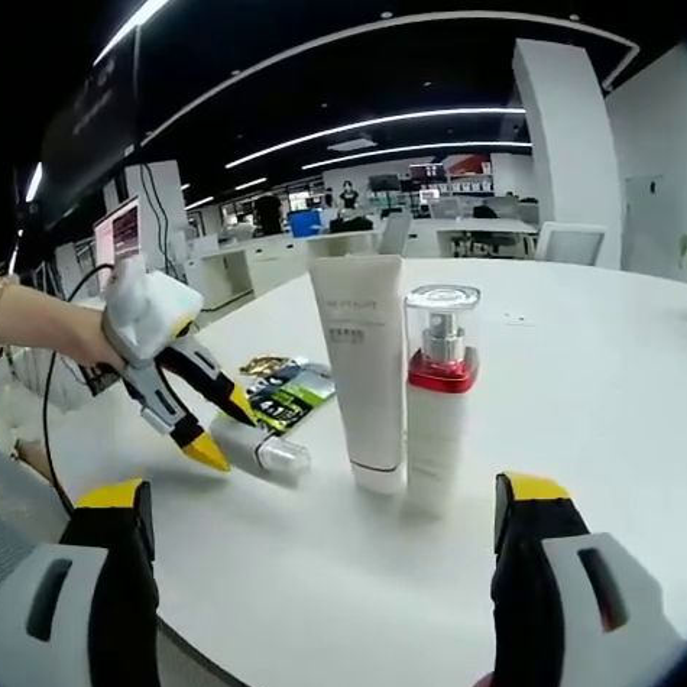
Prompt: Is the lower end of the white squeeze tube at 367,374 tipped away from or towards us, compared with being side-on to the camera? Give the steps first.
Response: Ends: lower 381,494; upper 349,254
Axis, upper to lower (right, down, forward): (0.15, 0.92, 0.36)
Result: Away from us

